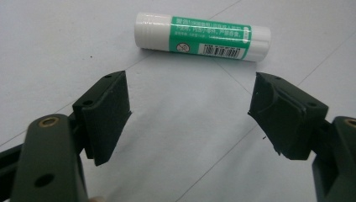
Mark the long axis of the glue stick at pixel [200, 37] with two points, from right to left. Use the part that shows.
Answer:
[269, 47] and [134, 28]
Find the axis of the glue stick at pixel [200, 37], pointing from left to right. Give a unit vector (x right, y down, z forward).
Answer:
x=0.99, y=0.15, z=-0.03
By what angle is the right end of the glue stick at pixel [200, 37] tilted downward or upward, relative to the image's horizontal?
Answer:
downward by 8°
